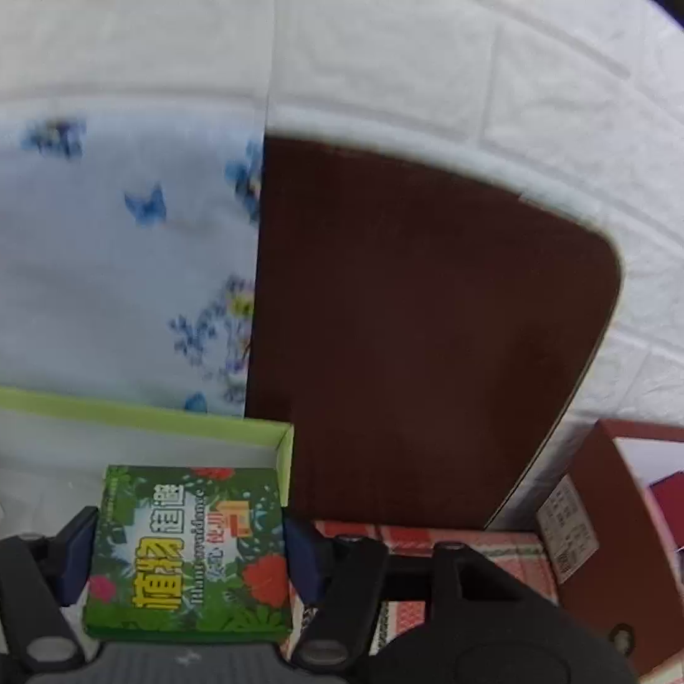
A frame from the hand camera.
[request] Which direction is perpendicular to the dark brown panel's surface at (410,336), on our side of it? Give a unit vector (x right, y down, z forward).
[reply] (0.13, 0.51, -0.85)
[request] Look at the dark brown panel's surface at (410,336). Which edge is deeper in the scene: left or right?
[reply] Right.
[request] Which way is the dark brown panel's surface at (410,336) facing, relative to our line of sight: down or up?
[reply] Down.
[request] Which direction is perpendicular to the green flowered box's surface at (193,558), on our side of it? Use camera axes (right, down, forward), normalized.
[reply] (0.23, -0.76, -0.60)
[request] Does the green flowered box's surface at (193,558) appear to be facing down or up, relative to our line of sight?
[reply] Up.
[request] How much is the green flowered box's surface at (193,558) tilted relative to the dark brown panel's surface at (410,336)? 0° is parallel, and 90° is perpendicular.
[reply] 81 degrees.
